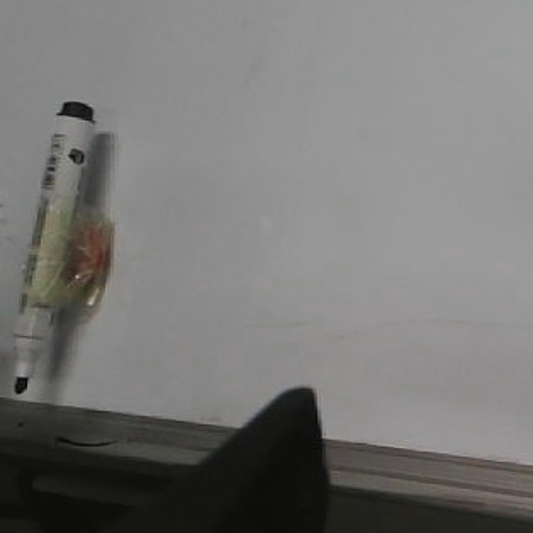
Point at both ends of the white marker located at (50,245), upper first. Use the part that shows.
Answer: (78,102) and (21,393)
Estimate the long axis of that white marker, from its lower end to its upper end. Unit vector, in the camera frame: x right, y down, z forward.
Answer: (0.14, -0.99, 0.07)
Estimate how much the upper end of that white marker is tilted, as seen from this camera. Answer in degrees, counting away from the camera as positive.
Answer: 4
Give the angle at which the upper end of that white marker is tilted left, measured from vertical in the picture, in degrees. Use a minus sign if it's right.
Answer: -11
